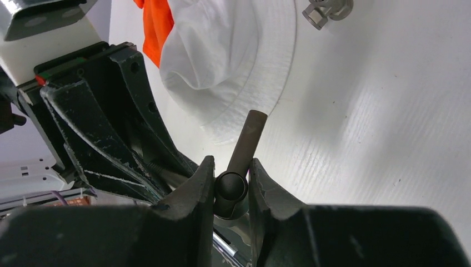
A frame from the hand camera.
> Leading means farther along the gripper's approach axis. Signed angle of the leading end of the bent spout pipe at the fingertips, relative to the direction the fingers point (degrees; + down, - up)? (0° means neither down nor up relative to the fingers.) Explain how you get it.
Ends: upper (258, 111); lower (221, 218)
Axis, lower to upper (right, down, forward): (0.30, -0.81, 0.50)
Fingers: (0.00, -0.77, 0.63)
Result: -7
